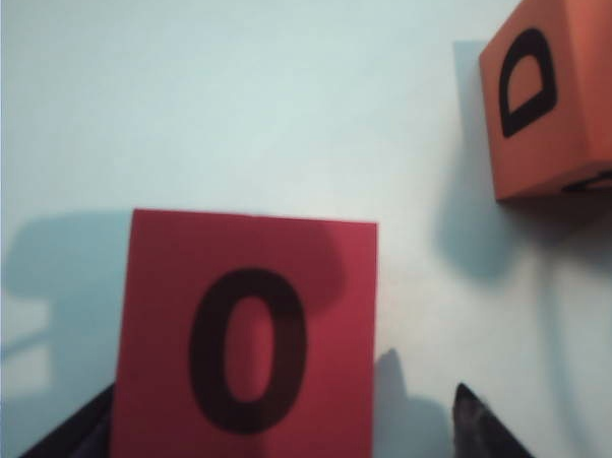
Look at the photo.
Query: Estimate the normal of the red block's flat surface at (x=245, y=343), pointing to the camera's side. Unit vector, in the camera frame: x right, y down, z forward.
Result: (0.09, -0.07, -0.99)
